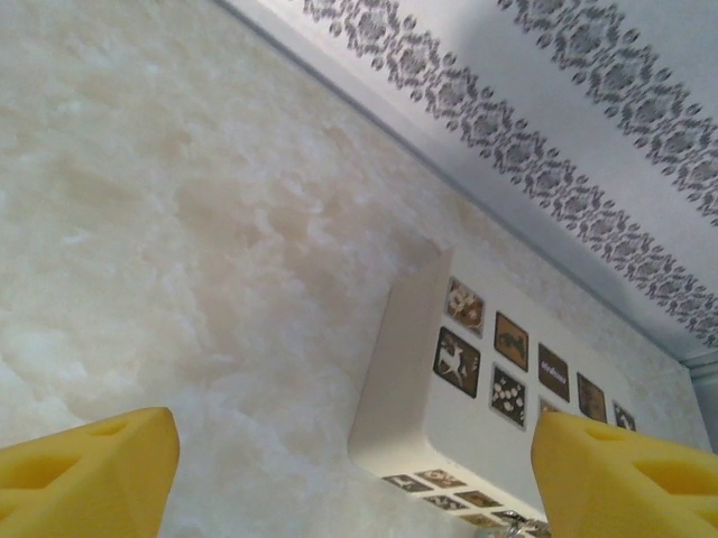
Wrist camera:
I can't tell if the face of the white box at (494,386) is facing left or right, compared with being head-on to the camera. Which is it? right
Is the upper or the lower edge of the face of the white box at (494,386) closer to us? the lower edge
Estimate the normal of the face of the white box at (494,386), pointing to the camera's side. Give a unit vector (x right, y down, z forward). x=0.57, y=-0.43, z=-0.70
